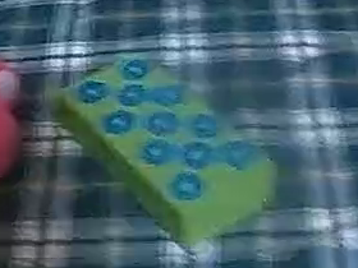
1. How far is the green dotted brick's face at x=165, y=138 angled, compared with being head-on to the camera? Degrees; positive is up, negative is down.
46
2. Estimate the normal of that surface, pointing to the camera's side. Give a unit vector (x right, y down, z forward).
x=-0.06, y=-0.72, z=-0.69
